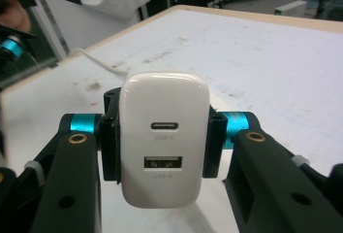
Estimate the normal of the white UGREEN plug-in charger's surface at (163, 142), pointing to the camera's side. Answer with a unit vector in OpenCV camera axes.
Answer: x=0.12, y=0.25, z=-0.96
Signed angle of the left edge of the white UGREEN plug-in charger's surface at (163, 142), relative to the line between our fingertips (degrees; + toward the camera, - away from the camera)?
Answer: -2
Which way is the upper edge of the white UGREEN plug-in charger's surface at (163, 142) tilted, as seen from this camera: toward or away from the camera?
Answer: toward the camera
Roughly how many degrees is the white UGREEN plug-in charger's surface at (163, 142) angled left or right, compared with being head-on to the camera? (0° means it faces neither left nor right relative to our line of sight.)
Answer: 5° right
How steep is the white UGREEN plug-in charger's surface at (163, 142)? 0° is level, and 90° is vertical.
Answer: 64°
